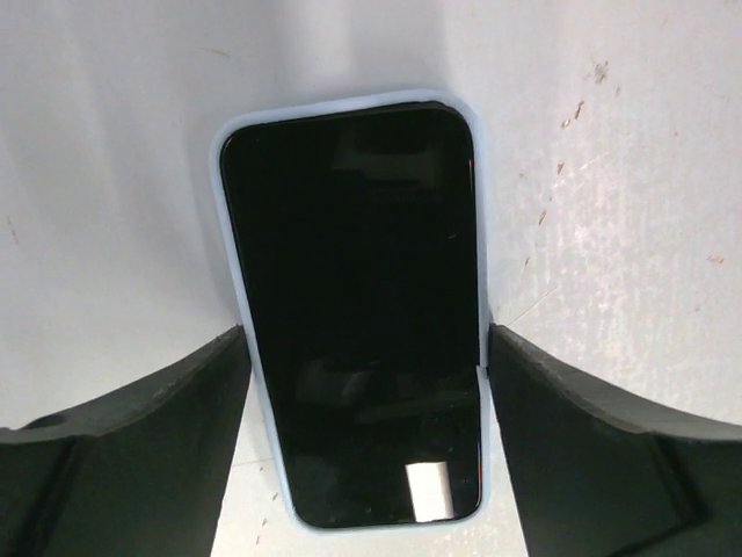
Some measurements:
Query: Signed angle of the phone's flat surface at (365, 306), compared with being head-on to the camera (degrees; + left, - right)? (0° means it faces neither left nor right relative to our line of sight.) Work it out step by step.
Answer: Normal (right, down, forward): [-0.04, 0.32, -0.95]
Result: 3
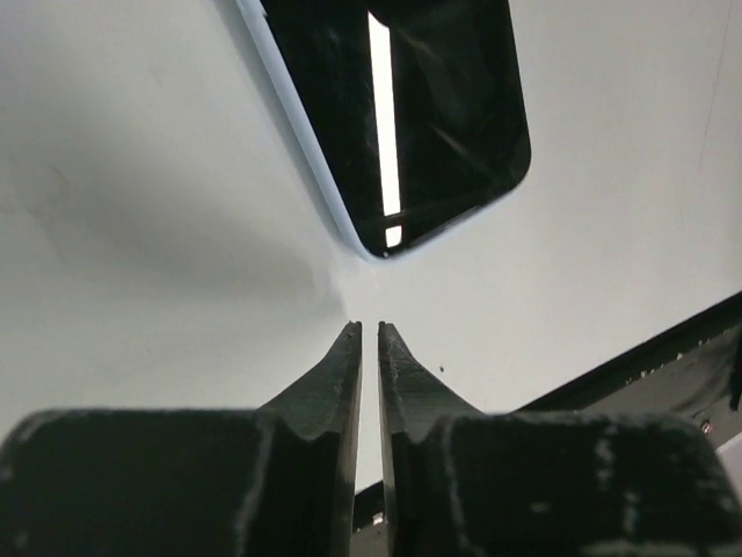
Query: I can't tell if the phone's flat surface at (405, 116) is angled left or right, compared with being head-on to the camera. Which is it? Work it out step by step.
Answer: Normal (right, down, forward): [0.44, 0.35, -0.83]
Result: Right
